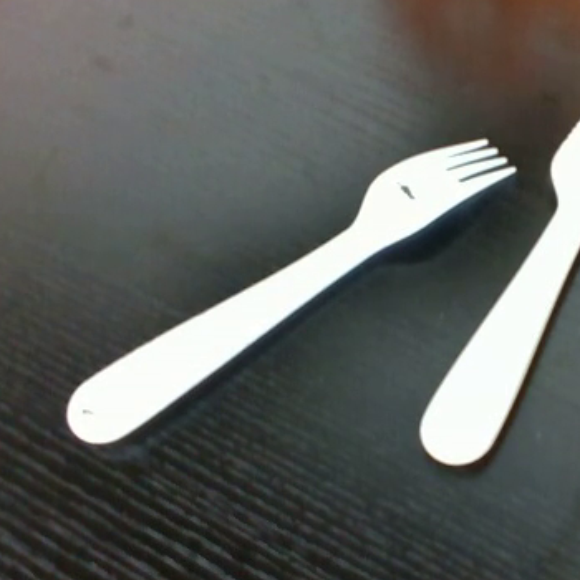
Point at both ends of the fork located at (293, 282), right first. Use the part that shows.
(493, 136) and (77, 437)
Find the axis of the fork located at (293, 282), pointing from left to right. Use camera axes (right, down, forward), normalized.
(0.80, -0.60, 0.12)
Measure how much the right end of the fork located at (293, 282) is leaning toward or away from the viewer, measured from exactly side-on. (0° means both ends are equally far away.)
8° away
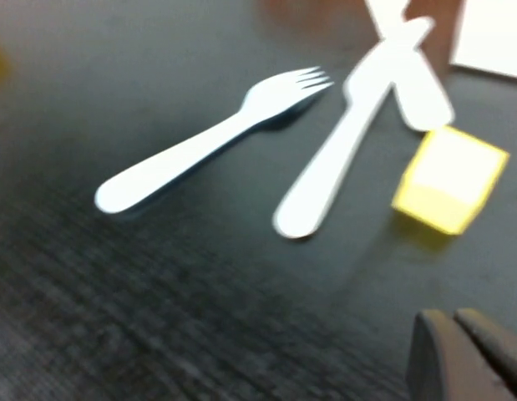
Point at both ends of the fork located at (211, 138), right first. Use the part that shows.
(323, 66) and (99, 210)
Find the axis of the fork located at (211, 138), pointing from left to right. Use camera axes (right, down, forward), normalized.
(0.81, -0.55, 0.19)
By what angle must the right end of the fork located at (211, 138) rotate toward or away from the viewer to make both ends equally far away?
Turn it 11° toward the viewer
